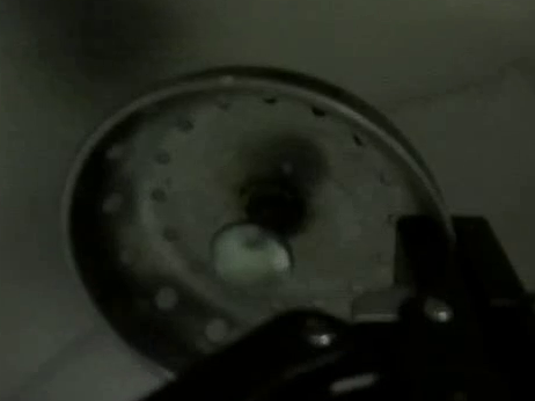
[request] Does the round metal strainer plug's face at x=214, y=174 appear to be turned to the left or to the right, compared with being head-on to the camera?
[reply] to the left
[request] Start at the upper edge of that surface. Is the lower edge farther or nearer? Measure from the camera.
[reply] farther
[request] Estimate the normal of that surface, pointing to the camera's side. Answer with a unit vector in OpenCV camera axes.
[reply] [-0.18, 0.36, -0.91]
